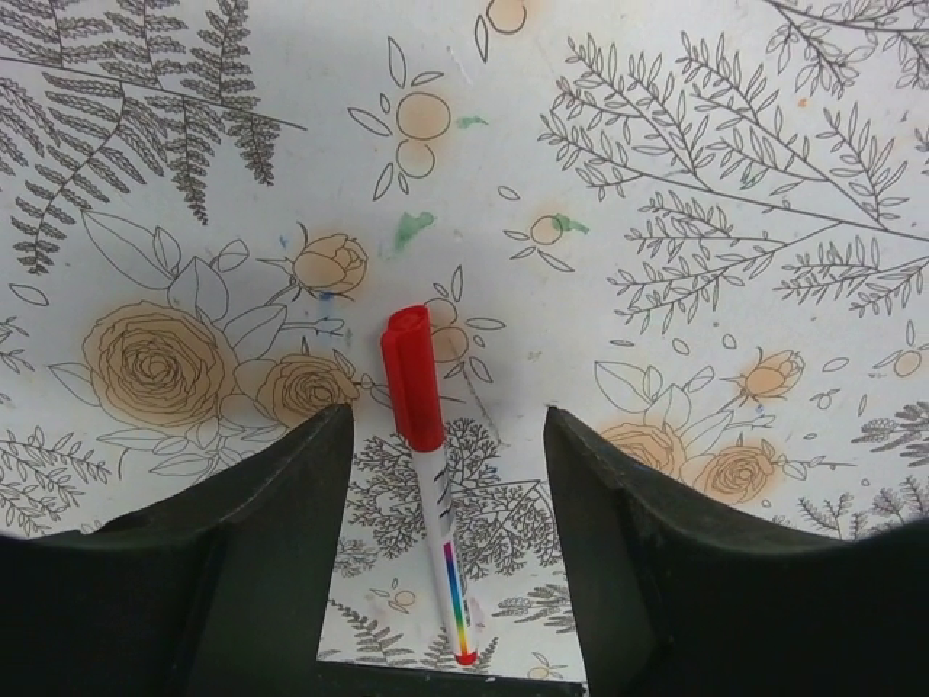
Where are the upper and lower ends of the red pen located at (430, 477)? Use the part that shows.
(399, 308) and (464, 665)

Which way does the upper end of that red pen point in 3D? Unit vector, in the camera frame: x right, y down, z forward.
x=-0.10, y=-0.85, z=-0.52

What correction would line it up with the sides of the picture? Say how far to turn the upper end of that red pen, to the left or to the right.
turn it 10 deg right

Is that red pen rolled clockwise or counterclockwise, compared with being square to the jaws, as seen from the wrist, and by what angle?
7 deg CCW

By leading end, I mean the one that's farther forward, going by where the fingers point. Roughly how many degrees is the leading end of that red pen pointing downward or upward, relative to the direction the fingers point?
71 deg up

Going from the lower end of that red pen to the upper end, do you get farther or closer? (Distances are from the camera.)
closer

